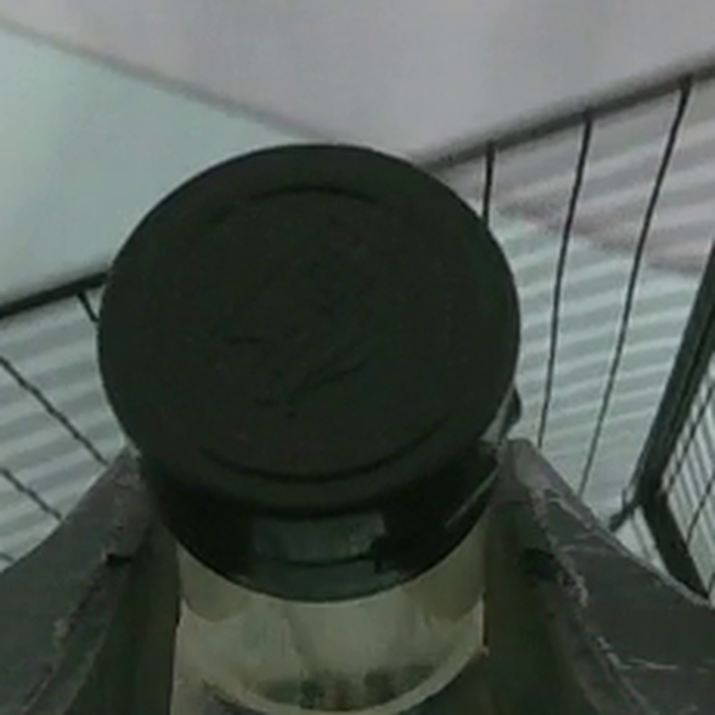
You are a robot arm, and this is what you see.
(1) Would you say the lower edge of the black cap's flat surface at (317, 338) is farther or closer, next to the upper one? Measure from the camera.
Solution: Closer
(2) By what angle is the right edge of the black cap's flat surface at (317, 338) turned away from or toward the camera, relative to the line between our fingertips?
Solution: Away by 1 degree
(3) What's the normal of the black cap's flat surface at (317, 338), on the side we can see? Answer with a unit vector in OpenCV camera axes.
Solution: x=0.02, y=-0.41, z=-0.91
